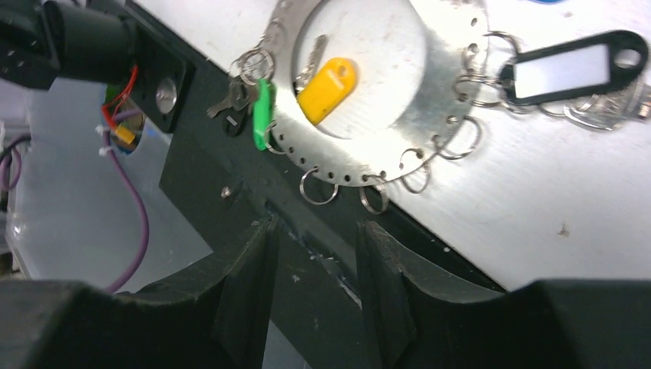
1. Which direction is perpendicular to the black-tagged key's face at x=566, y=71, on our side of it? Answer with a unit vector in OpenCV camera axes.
[-0.57, 0.15, -0.81]
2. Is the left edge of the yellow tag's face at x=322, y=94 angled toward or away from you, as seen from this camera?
away
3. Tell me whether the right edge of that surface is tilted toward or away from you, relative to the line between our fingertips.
toward
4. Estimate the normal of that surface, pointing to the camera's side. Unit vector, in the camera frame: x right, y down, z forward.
[-0.53, 0.21, -0.82]
